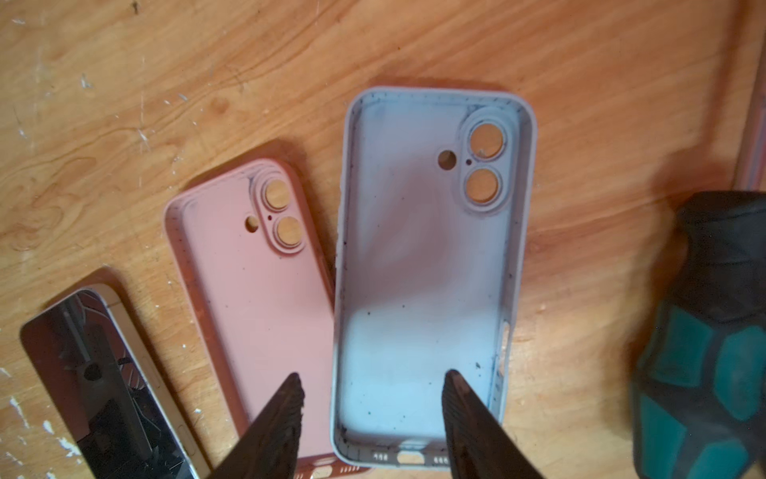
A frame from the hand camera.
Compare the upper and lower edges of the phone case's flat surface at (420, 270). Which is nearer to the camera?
upper

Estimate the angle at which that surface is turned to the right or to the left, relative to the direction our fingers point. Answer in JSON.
{"direction": "left", "degrees": 5}

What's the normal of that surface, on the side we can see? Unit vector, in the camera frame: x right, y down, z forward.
x=-0.04, y=0.13, z=-0.99

